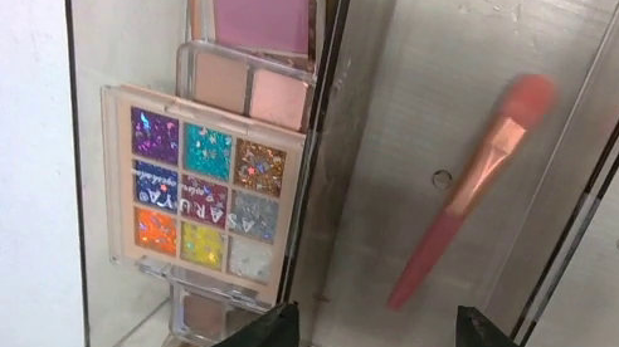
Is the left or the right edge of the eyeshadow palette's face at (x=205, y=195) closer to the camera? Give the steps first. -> Normal (right, down, forward): x=-0.31, y=0.32, z=-0.90
Result: Right
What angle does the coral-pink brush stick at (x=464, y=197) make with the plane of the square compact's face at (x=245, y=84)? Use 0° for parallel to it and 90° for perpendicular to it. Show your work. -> Ends: upper (x=544, y=76); lower (x=391, y=309)
Axis, lower to upper (right, down, forward): x=0.36, y=-0.81, z=-0.46
Other normal: x=-0.27, y=0.00, z=-0.96
Result: 20 deg
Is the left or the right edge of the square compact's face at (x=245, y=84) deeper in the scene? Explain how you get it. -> Normal (right, down, forward): x=-0.27, y=0.00, z=-0.96
Result: Left
